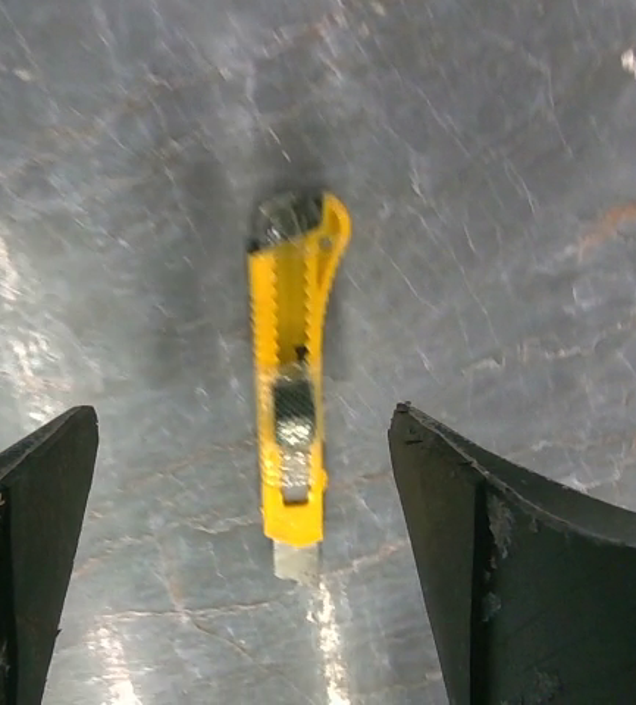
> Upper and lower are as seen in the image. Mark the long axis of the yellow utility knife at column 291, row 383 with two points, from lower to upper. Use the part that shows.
column 293, row 580 and column 288, row 191
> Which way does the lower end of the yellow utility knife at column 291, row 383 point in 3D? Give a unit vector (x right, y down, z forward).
(0.00, 0.96, 0.28)
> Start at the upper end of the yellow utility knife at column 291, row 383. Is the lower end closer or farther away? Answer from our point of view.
Farther away.
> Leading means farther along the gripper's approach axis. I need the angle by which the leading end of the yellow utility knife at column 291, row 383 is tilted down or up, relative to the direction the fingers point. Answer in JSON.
{"direction": "up", "degrees": 56}
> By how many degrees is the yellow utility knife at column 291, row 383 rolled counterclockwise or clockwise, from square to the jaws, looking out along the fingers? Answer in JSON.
{"direction": "counterclockwise", "degrees": 2}
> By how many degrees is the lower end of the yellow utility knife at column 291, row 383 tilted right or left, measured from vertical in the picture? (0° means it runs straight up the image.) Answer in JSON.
{"direction": "right", "degrees": 1}
